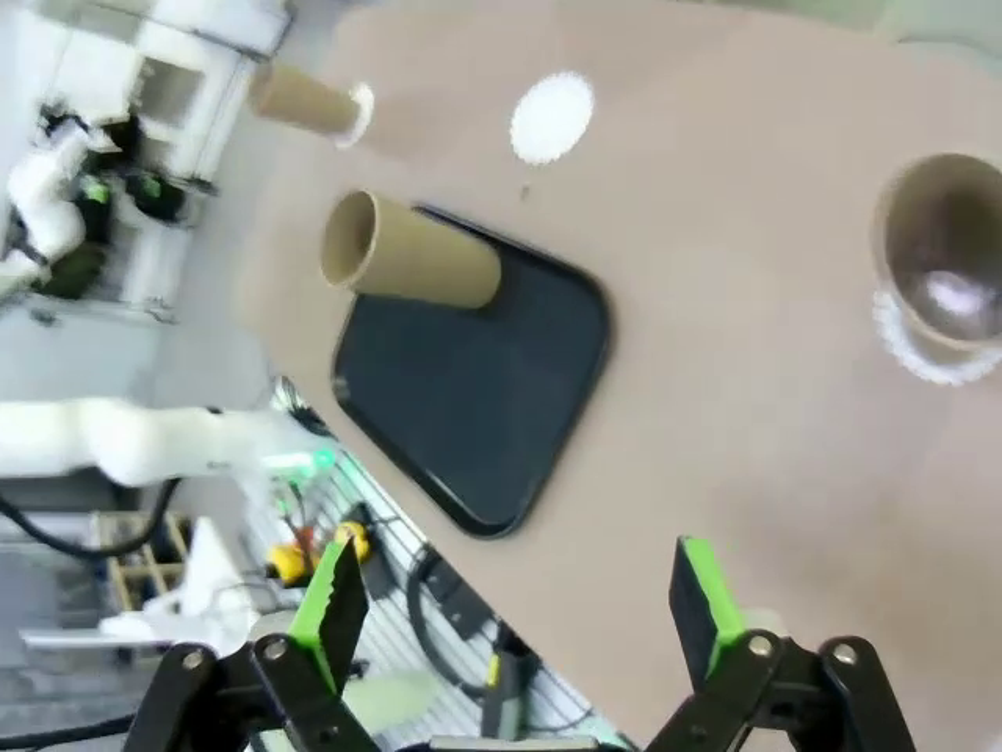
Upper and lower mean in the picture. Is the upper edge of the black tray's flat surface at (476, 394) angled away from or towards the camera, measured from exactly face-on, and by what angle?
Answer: 6° away
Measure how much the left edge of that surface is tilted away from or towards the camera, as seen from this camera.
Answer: 43° away
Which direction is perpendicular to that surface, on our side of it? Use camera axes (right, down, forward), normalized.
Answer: [-0.65, -0.10, -0.75]
